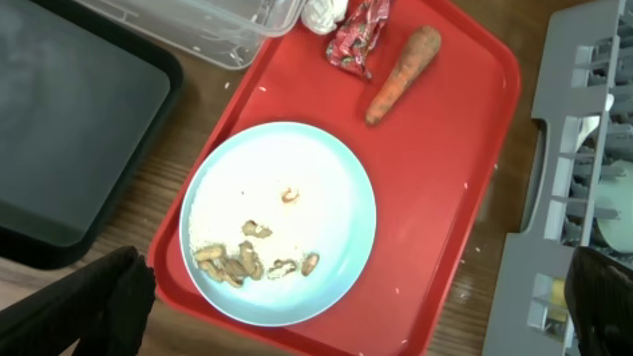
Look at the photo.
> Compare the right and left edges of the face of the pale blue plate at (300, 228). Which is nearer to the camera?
Left.
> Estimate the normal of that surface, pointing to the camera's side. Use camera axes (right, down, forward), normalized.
[0.34, 0.04, -0.94]
